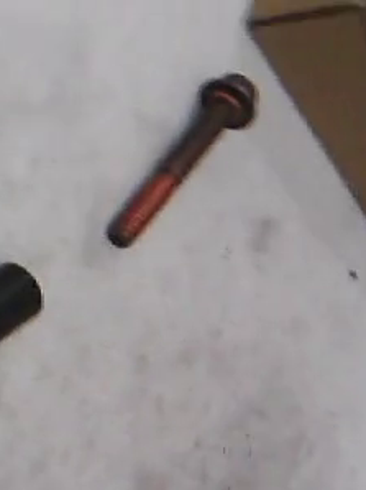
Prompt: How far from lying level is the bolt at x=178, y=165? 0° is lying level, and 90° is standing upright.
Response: 4°

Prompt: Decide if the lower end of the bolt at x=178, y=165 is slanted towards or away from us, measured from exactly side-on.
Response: towards

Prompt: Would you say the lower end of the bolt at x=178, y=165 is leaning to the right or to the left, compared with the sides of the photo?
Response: left

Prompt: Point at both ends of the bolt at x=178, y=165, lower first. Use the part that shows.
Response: x=114, y=244 and x=247, y=78

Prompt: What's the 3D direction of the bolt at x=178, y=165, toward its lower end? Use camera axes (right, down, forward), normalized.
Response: (-0.50, 0.68, -0.53)

